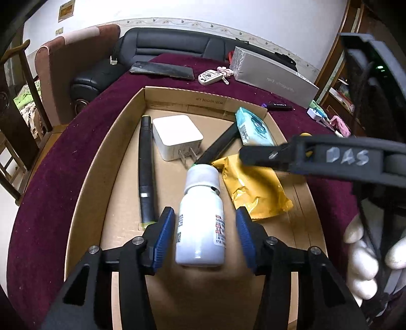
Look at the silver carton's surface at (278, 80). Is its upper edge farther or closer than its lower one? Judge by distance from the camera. Closer
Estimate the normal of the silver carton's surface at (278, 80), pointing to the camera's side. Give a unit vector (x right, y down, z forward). [-0.05, 0.78, -0.63]
